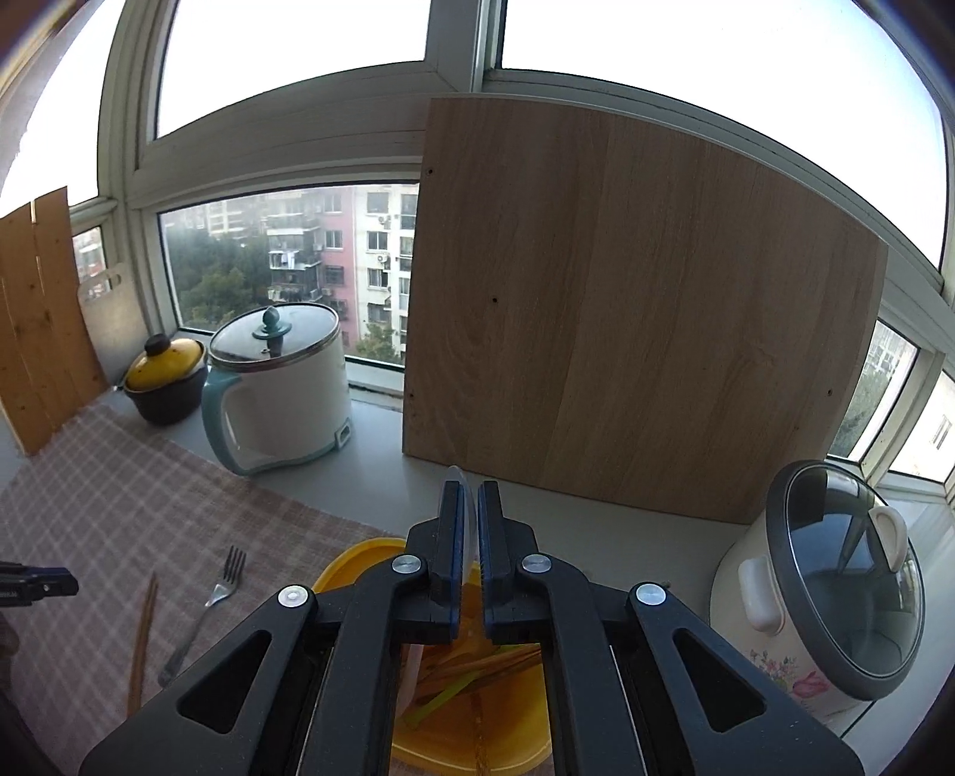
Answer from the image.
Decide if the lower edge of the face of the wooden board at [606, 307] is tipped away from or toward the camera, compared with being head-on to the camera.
Away.
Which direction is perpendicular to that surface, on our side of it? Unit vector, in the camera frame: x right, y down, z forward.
x=-0.23, y=0.39, z=-0.89
